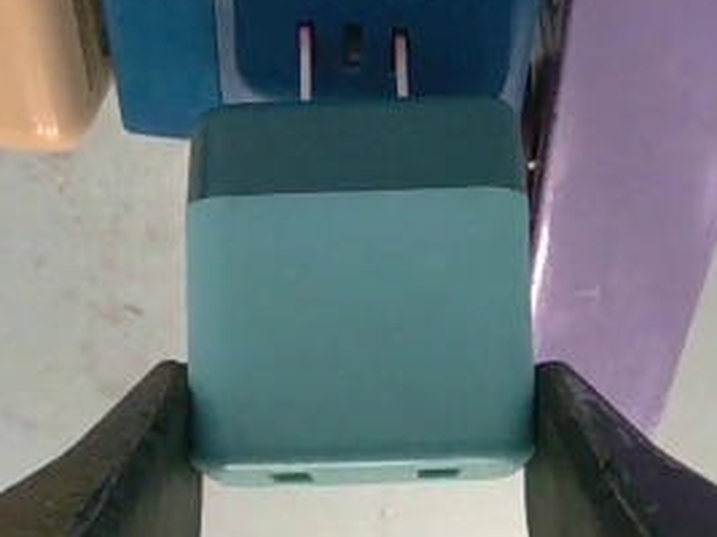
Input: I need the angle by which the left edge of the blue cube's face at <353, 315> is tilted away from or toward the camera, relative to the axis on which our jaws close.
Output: 0°
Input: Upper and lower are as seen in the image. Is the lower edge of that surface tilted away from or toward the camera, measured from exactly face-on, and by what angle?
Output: toward the camera by 5°
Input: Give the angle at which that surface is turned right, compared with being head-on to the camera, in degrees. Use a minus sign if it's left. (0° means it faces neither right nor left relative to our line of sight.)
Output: -1
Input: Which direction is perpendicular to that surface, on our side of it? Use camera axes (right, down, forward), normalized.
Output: (-0.02, -0.14, -0.99)
